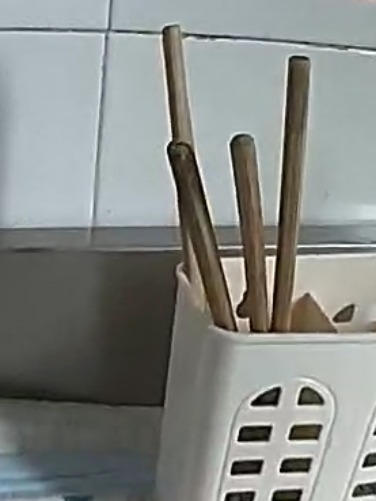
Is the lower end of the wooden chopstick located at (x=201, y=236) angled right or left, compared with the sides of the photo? Right.
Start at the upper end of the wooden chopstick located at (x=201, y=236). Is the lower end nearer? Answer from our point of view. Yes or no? No.
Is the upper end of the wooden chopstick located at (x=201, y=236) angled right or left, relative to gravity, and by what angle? 16 deg left.
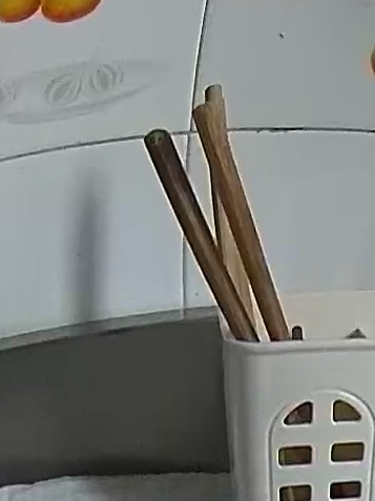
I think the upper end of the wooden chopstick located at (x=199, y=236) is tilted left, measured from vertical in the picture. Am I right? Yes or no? Yes.
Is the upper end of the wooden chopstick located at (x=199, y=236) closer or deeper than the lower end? Closer.
